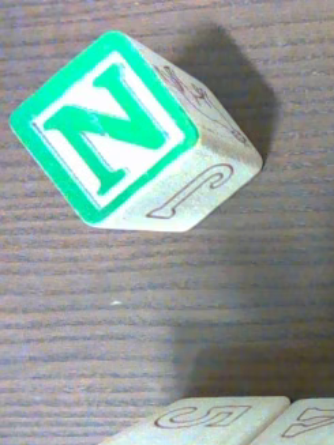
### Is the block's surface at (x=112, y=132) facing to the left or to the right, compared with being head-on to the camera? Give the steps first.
Normal (right, down, forward): x=-0.55, y=-0.04, z=-0.83
Result: Left.

